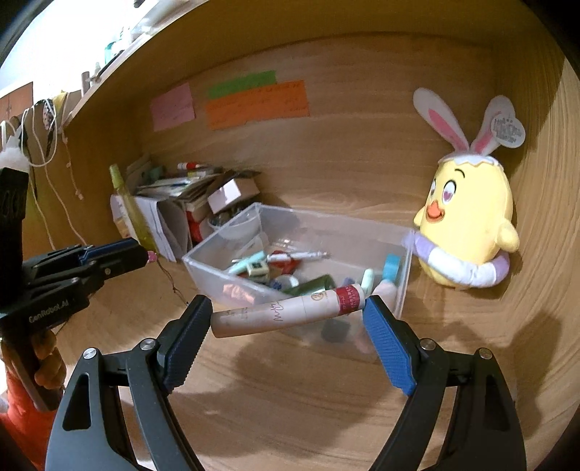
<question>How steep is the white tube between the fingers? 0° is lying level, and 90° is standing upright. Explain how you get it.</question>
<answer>Ends: right (364, 293); left (211, 327)
Axis, left to right (right, down, forward): [0.97, -0.21, 0.07]
Up: [-0.13, -0.84, -0.53]
Result: 0 degrees</answer>
